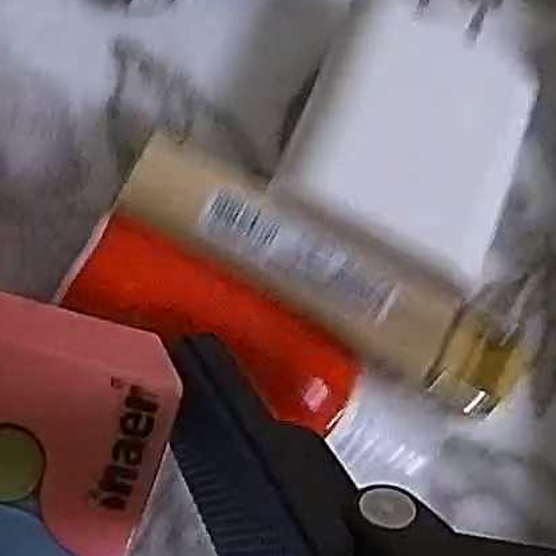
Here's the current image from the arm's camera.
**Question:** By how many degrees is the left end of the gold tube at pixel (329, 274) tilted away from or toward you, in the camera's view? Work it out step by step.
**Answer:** Ends: left (138, 160); right (514, 390)
Axis, right to left (right, down, forward): x=-0.85, y=-0.51, z=-0.09
Result: 9° toward me

